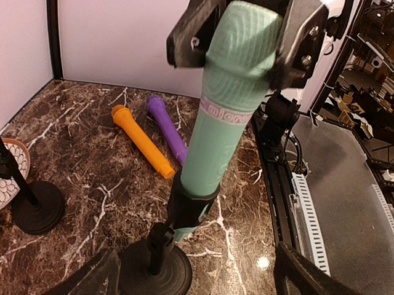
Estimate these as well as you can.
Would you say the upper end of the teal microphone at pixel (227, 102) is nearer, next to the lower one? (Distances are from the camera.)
yes

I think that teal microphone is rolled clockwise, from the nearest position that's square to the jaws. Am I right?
yes

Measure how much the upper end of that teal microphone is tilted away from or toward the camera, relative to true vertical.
2 degrees away from the camera

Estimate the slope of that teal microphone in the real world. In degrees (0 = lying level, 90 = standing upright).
87 degrees

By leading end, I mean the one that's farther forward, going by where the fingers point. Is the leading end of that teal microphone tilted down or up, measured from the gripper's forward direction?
down

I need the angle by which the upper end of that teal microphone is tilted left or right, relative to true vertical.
2 degrees left

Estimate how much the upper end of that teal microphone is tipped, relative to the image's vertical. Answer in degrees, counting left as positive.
-16

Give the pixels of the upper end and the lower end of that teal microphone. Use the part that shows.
(254, 4) and (196, 199)

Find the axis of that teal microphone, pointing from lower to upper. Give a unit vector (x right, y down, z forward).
x=0.18, y=-0.74, z=-0.65

